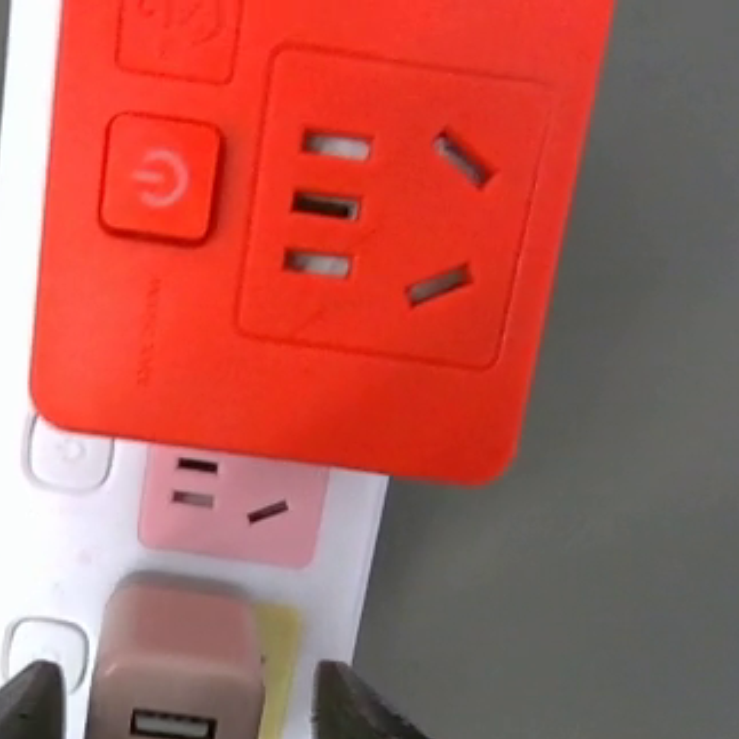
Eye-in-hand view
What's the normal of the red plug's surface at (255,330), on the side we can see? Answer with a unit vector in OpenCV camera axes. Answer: (0.16, 0.05, -0.99)
